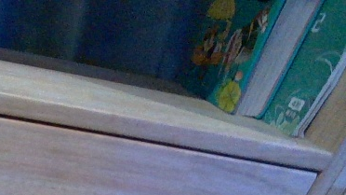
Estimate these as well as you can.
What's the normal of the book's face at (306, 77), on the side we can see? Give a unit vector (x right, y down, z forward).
(-0.89, -0.24, -0.39)
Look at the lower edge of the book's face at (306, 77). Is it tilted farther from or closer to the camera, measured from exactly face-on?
Closer.
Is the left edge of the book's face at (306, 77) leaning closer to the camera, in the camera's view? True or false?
False.
